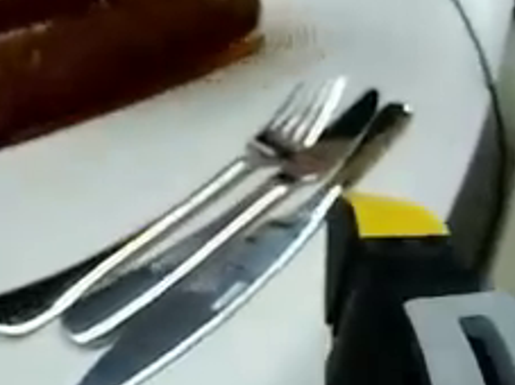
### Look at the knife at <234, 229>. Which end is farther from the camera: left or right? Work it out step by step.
Ends: left <71, 338>; right <377, 94>
Axis, right to left (right, down, forward): (-0.58, 0.46, -0.68)
Result: right

